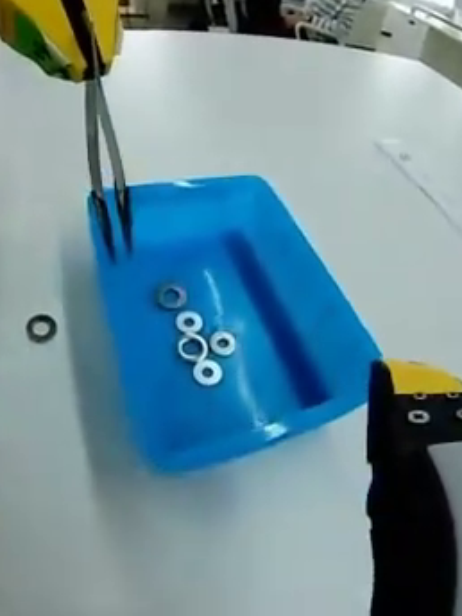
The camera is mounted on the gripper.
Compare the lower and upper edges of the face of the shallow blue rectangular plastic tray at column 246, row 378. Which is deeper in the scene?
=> The upper edge.
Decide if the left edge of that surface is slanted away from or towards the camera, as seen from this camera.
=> Towards the camera.
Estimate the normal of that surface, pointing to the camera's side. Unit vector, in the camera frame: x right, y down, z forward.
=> [0.18, -0.55, -0.82]
